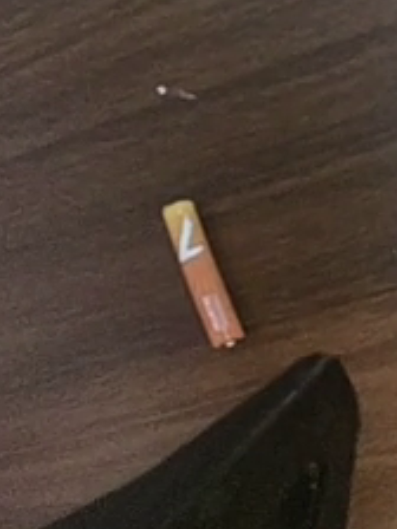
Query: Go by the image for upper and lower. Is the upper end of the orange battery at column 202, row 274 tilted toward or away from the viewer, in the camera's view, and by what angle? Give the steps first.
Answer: Ends: upper column 175, row 201; lower column 231, row 346
Axis, lower to upper (right, down, forward): (-0.34, -0.93, 0.14)
Result: 8 degrees away
